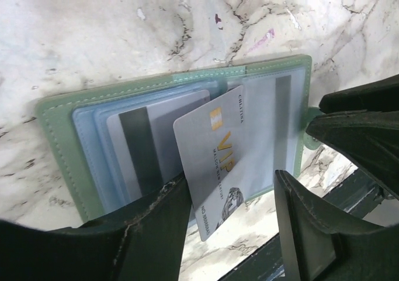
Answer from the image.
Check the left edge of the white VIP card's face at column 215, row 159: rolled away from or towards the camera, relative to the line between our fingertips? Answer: towards
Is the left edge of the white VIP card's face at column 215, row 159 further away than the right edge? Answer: no
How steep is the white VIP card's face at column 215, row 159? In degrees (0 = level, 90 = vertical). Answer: 17 degrees
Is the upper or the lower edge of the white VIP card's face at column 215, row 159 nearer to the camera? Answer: upper
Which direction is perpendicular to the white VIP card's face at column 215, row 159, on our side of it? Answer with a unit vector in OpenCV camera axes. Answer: (0.69, 0.24, -0.68)
